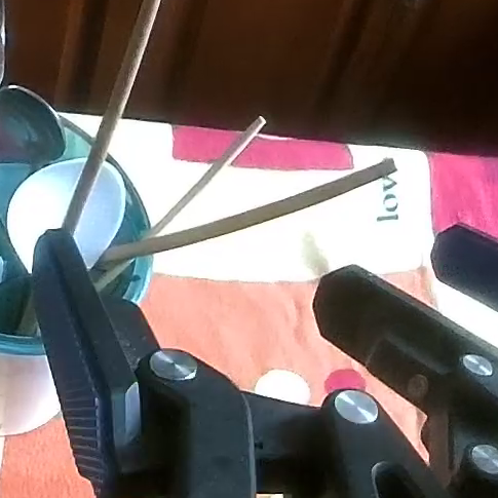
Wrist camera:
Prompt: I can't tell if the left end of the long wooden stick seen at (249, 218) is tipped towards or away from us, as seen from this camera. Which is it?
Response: away

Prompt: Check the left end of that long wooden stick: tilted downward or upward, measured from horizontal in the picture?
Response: down

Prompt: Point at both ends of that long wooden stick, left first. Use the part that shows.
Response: (99, 261) and (395, 166)

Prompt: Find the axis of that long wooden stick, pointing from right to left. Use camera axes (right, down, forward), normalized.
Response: (-0.82, 0.20, 0.54)

